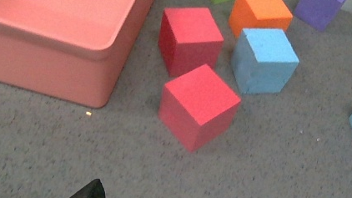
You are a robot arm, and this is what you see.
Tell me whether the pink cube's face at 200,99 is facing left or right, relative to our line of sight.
Right
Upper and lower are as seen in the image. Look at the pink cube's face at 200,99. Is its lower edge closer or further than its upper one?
Closer
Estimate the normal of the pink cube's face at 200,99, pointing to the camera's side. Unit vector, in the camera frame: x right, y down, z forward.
x=0.17, y=-0.61, z=-0.77
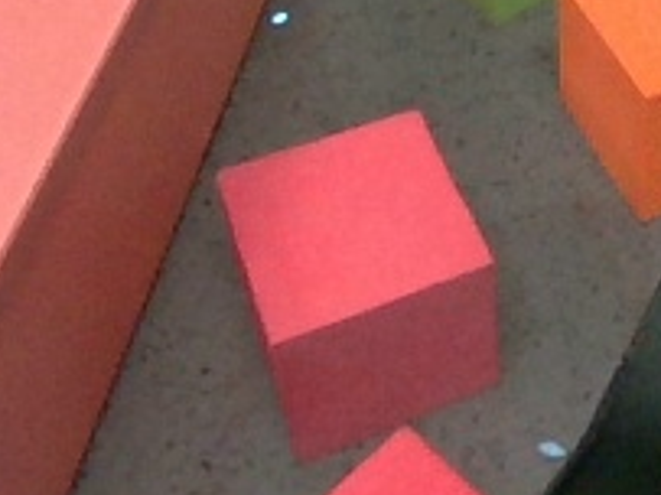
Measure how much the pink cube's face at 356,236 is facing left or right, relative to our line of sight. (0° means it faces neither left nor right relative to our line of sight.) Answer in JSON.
{"direction": "left", "degrees": 9}
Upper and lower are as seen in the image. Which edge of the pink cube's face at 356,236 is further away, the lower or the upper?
Upper
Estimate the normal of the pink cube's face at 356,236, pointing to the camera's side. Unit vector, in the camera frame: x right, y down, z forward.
x=-0.14, y=-0.61, z=-0.78
